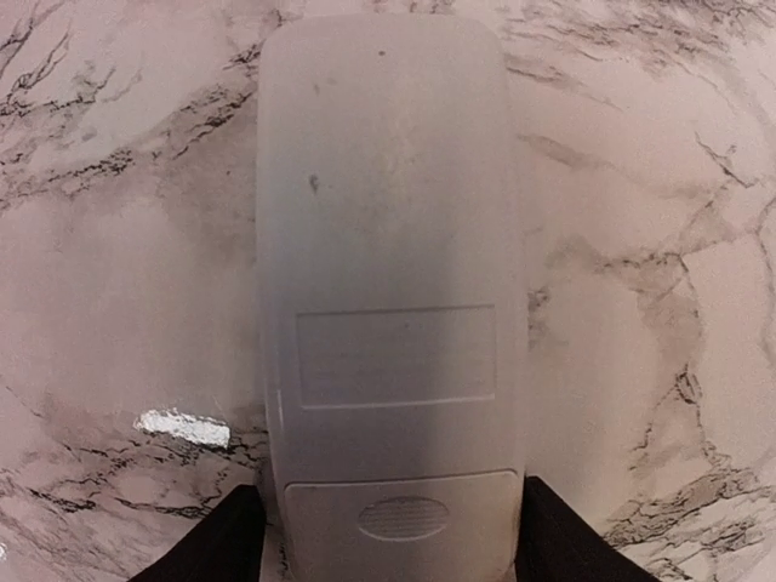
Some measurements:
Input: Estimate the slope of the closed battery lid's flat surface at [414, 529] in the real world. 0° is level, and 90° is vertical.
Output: 1 deg.
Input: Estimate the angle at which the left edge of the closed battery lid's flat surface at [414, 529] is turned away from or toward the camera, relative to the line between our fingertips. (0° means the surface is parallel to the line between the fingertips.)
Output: Toward the camera by 1 deg.
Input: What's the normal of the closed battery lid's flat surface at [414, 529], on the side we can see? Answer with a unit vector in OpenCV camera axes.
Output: x=0.04, y=0.03, z=-1.00
